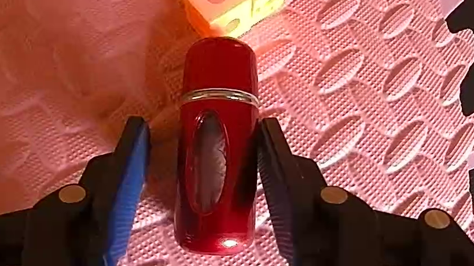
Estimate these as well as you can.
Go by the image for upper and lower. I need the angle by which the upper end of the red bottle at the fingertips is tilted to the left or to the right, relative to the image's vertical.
2° right

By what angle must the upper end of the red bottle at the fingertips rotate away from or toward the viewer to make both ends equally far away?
turn it 7° toward the viewer

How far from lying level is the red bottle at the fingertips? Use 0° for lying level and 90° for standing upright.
7°

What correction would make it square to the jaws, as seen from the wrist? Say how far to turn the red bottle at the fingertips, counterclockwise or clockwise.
turn it 3° CCW

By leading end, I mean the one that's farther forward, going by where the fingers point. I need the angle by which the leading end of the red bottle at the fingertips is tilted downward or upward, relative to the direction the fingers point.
51° up

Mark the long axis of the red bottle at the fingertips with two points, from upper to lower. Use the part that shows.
x=221, y=38 and x=214, y=254

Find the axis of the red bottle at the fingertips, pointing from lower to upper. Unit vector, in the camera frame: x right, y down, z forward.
x=0.01, y=-0.99, z=0.14

